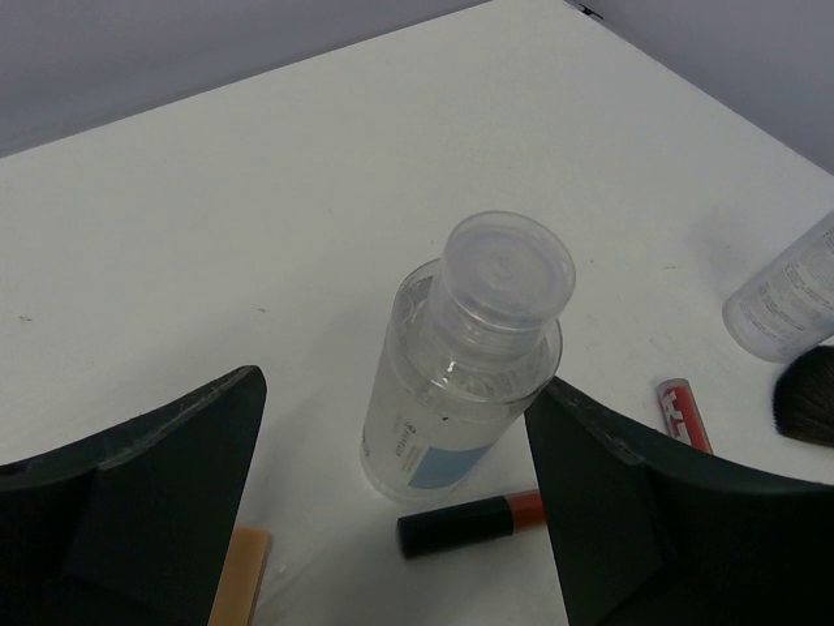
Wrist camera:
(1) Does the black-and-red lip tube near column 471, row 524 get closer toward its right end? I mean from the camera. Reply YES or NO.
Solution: NO
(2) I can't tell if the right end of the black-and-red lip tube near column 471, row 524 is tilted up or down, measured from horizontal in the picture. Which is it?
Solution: up
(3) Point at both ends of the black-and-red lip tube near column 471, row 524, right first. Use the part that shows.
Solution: column 544, row 508 and column 398, row 539
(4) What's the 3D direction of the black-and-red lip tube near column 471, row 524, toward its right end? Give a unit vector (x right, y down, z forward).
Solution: (0.96, -0.09, 0.26)
